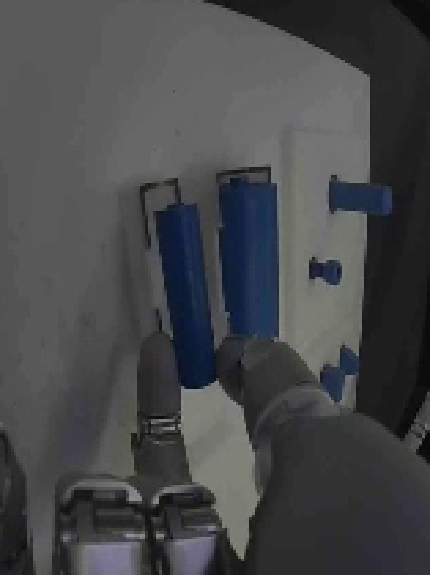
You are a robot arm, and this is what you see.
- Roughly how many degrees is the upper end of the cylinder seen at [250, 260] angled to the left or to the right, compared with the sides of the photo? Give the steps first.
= Ends: upper [246, 180]; lower [253, 339]
Result: 3 deg to the left.
